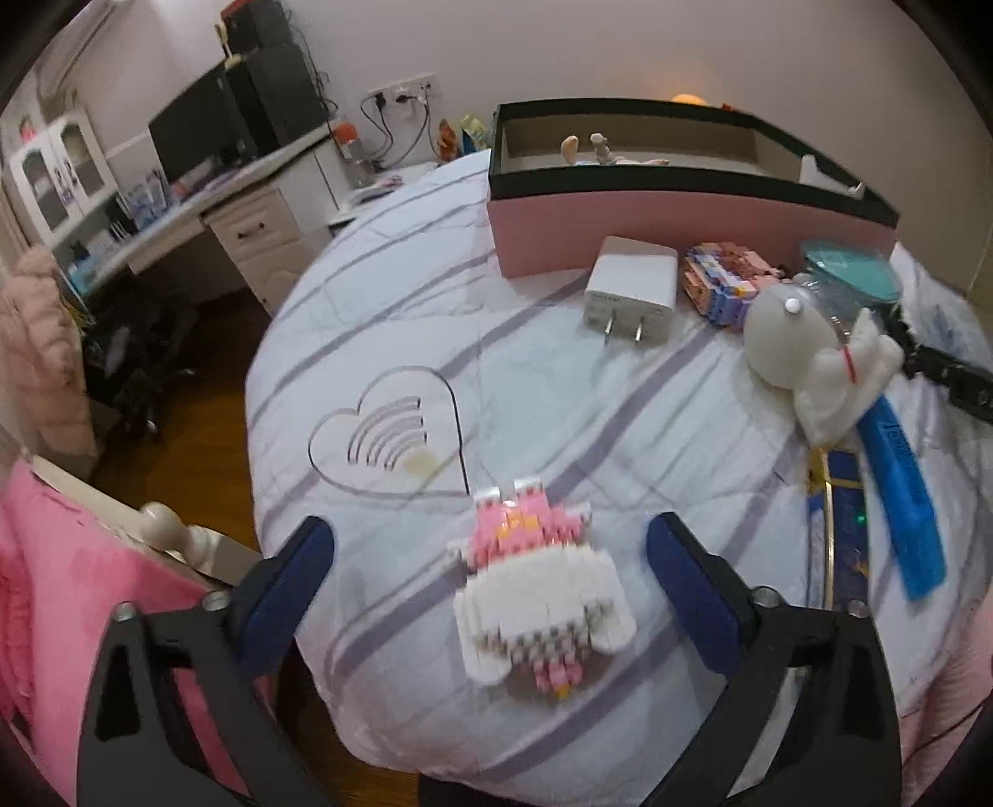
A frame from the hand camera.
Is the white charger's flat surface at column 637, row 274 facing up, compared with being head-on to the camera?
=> yes
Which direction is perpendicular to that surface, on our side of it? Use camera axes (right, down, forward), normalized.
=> [-0.14, -0.57, -0.81]
